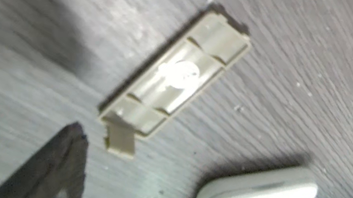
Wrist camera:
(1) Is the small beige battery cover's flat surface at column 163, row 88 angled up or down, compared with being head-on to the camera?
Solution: down
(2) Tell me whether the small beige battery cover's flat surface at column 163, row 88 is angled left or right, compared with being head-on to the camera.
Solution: right
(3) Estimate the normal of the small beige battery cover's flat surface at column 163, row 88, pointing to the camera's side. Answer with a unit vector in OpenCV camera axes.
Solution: [0.17, 0.79, -0.59]
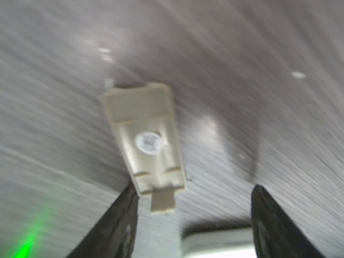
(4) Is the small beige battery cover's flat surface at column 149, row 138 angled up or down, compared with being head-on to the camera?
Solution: down
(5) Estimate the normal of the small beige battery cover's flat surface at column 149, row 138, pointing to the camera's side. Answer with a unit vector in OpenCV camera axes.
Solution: [-0.01, 0.62, -0.79]
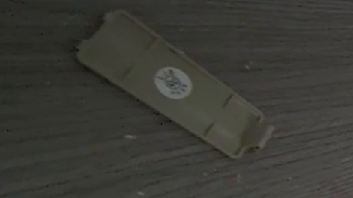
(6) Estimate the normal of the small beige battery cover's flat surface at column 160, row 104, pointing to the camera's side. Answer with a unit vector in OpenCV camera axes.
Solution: [0.49, -0.17, -0.85]
